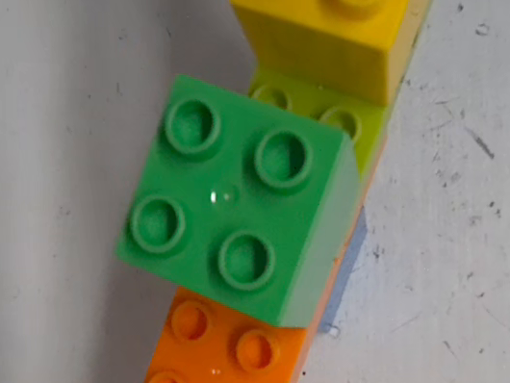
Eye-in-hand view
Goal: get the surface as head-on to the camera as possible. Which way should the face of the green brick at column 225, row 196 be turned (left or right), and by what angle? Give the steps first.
Normal (right, down, forward): x=-0.15, y=-0.18, z=-0.97
Result: Turn it 12° right

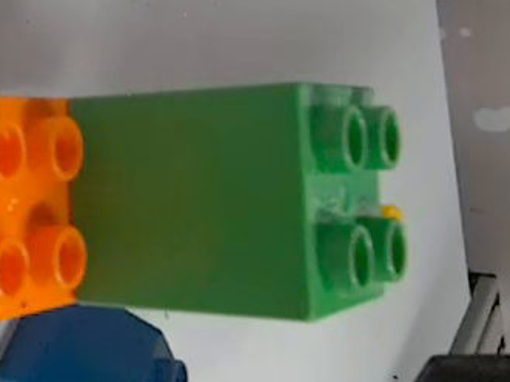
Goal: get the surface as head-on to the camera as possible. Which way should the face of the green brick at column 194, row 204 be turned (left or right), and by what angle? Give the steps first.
Normal (right, down, forward): x=-0.26, y=0.13, z=-0.96
Result: Turn it 18° right

